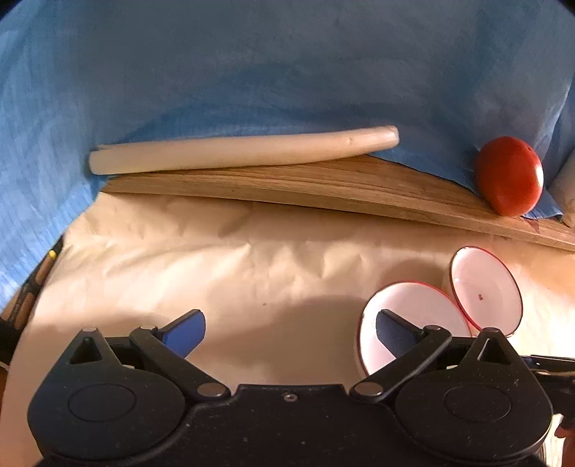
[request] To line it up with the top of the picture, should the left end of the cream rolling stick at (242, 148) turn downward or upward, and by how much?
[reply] turn it 4° upward
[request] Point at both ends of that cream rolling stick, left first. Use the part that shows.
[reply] (90, 172) and (398, 149)
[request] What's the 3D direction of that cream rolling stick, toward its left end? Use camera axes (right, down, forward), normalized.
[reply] (-0.98, 0.10, -0.20)
